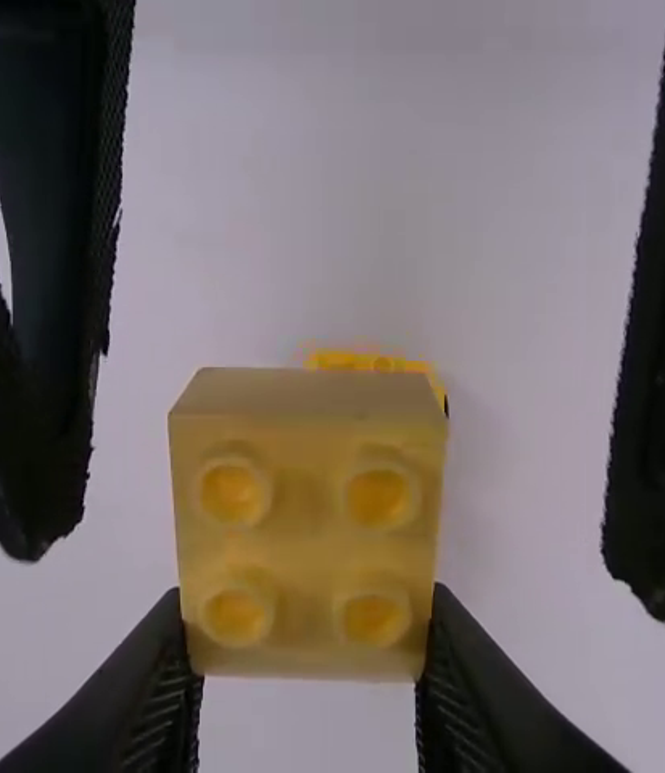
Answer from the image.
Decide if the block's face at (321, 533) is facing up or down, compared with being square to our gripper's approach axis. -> up
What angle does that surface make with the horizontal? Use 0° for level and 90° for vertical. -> 20 degrees
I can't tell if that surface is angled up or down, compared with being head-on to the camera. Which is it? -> down
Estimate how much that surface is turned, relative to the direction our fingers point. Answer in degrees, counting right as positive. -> -1
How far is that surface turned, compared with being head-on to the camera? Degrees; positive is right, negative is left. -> 0
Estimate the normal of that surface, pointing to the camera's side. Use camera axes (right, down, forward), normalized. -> [0.02, 0.25, -0.97]
